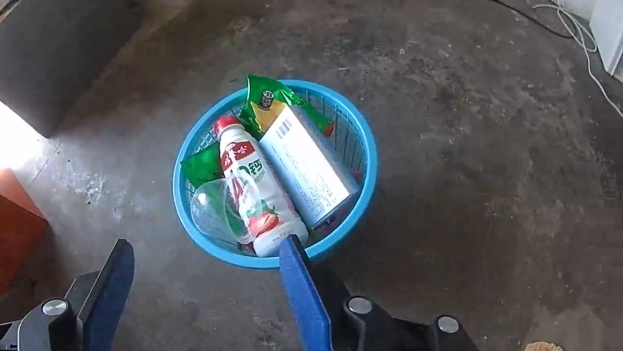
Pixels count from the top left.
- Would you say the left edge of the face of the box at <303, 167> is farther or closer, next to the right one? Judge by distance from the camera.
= Farther
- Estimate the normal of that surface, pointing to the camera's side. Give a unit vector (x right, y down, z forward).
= x=-0.55, y=0.06, z=-0.83
